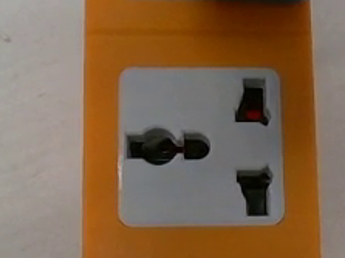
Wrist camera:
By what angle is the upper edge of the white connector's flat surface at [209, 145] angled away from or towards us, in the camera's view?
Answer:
Away by 16 deg
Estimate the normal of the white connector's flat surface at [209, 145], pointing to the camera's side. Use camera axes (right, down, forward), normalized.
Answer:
x=-0.04, y=-0.30, z=-0.95
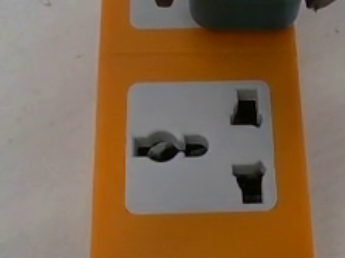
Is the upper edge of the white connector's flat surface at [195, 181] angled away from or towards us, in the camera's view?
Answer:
Away
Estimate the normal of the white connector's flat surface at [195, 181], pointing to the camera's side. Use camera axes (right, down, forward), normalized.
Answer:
x=-0.07, y=-0.50, z=-0.86
